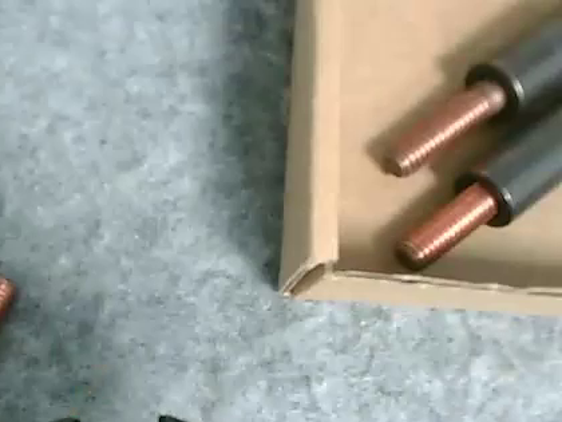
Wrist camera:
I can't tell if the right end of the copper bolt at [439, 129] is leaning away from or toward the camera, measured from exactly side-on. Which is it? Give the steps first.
Ends: right [499, 86]; left [384, 169]
Axis, left to right (right, down, forward): (0.79, -0.58, 0.20)
Result: Away
